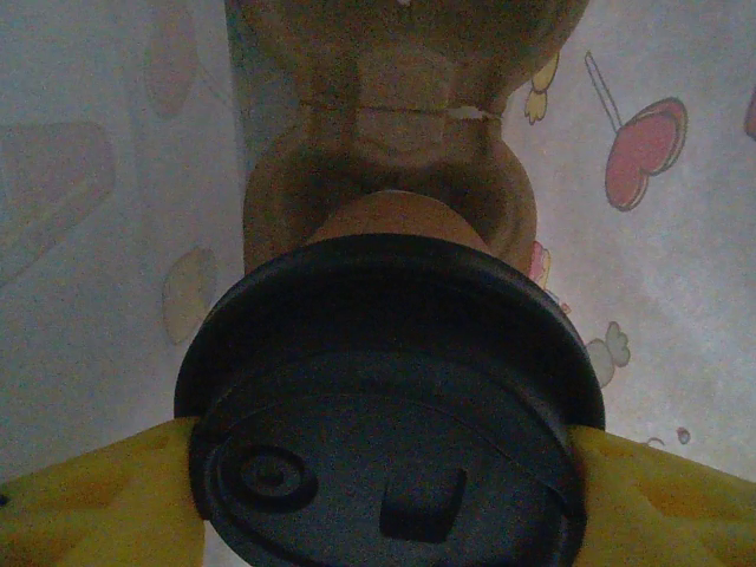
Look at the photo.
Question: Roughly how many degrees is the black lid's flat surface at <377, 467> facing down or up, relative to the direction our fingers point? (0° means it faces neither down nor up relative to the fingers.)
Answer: 1 degree down

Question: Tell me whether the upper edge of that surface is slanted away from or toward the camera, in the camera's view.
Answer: Toward the camera

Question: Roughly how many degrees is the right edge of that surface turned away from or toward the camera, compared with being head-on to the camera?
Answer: 8 degrees toward the camera

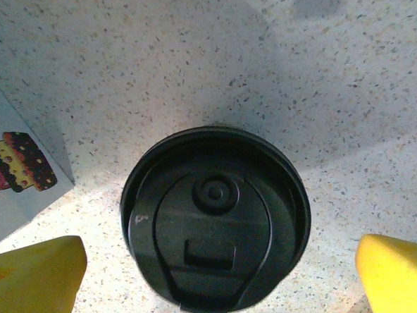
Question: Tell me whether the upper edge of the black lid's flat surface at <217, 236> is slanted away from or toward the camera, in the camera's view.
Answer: Toward the camera

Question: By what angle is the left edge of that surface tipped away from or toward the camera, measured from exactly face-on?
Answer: 3 degrees away from the camera

